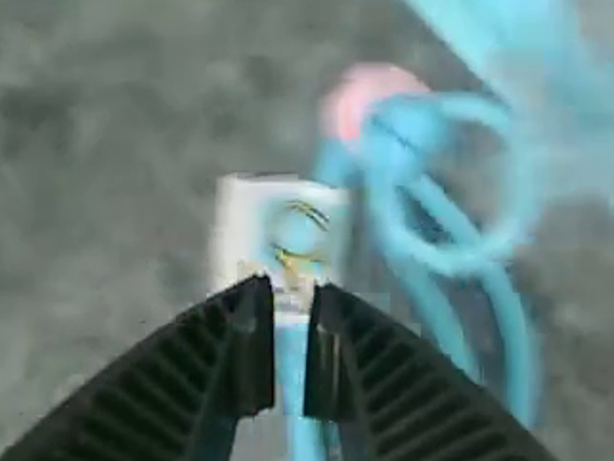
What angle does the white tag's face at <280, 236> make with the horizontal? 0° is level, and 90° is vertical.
2°

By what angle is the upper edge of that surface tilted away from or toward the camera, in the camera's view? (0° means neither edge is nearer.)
5° toward the camera

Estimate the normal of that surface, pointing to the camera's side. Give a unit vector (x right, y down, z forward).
x=0.01, y=0.08, z=-1.00

